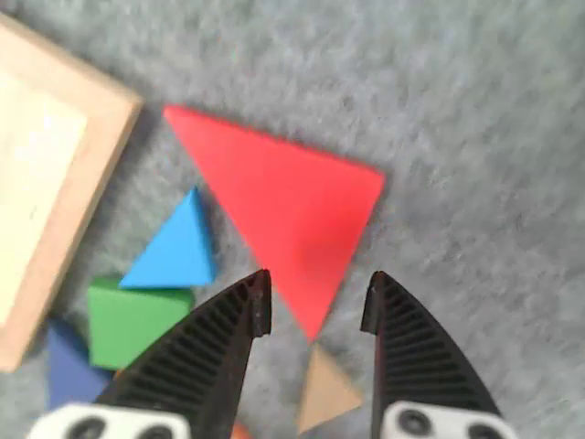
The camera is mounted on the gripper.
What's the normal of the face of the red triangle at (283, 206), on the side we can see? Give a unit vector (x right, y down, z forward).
(-0.01, 0.44, -0.90)
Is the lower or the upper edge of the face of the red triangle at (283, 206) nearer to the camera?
Upper.
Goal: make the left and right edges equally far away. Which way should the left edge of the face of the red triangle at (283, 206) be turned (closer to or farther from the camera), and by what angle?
Turn it 2° closer to the camera.
